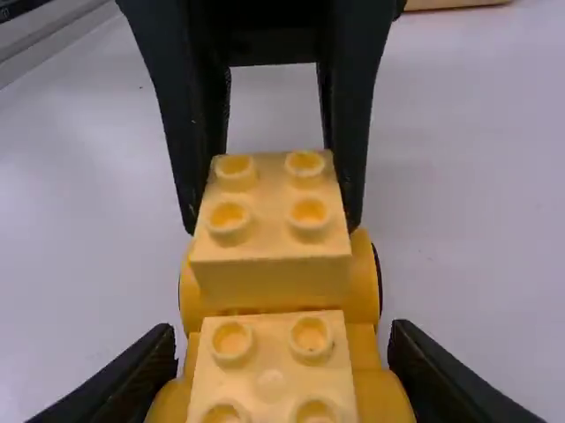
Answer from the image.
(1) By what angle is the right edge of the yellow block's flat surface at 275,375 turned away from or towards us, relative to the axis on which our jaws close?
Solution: Towards us by 2°.
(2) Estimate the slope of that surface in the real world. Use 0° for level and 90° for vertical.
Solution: 3°.
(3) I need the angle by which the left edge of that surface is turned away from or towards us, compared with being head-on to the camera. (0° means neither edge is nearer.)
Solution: Away from us by 4°.
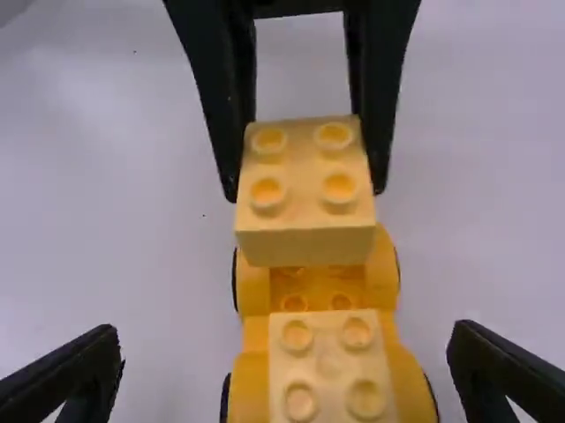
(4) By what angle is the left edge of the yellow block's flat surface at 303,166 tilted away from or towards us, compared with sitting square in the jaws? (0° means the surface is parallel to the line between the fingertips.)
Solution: Away from us by 4°.
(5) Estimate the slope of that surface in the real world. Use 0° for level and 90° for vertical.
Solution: 7°.
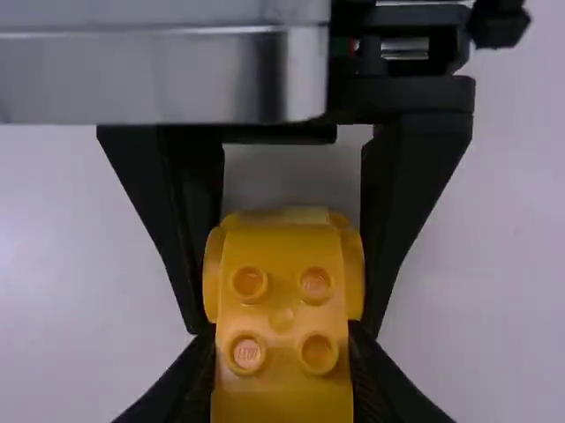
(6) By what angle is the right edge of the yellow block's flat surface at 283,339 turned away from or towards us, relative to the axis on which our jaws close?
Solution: 0°.
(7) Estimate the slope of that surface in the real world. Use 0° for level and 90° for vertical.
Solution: 4°.
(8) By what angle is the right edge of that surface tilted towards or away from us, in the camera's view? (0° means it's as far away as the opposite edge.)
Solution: 0°.
